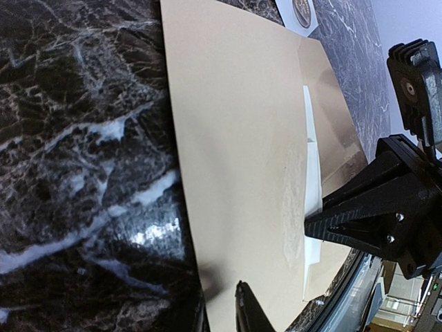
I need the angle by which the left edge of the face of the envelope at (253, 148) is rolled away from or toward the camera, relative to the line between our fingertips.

toward the camera by 41°

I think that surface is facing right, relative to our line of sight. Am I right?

yep

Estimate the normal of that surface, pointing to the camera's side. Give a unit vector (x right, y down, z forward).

x=0.67, y=0.04, z=-0.74

